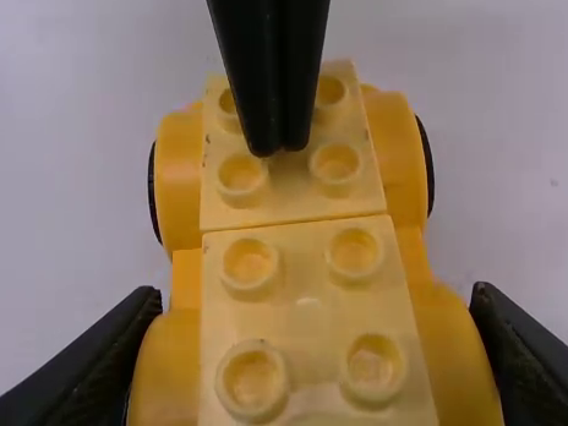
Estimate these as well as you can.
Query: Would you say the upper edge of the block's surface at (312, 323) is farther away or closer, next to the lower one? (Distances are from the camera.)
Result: farther away
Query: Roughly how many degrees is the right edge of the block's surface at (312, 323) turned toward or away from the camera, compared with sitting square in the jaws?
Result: 3° toward
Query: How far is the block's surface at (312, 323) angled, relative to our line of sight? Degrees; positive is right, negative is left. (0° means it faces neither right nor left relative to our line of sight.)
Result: -4
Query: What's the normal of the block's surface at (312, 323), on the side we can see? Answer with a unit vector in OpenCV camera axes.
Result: (-0.12, -0.46, -0.88)
